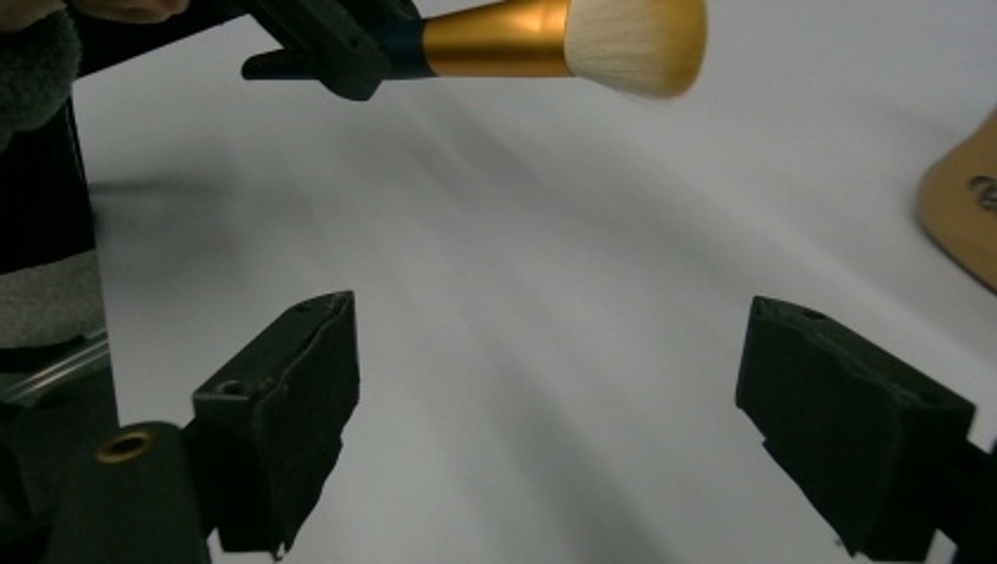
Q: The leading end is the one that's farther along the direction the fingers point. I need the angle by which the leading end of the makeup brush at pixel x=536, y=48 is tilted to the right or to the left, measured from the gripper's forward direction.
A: Left by 64 degrees.
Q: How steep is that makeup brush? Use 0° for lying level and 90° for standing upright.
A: 1 degree.
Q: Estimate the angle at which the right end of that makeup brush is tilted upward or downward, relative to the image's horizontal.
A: Down by 2 degrees.
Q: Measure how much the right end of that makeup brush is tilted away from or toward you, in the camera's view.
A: Toward by 25 degrees.
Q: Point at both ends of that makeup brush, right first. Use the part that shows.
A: x=703, y=55 and x=373, y=42
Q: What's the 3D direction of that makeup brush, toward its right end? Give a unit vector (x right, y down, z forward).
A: [0.90, 0.21, -0.39]
